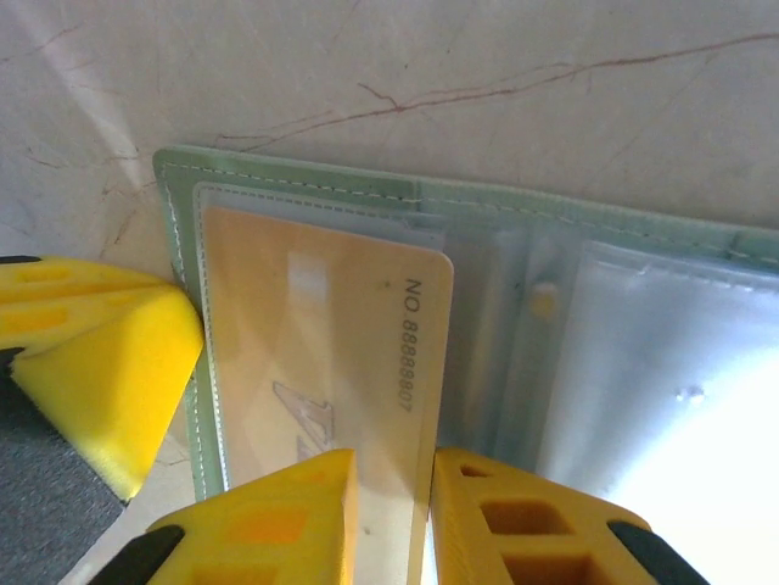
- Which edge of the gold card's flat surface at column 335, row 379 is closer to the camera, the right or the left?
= Right
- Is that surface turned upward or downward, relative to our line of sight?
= Down
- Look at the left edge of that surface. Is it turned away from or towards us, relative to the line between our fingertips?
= Away
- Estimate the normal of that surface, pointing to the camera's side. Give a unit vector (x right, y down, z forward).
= [-0.42, 0.30, -0.86]
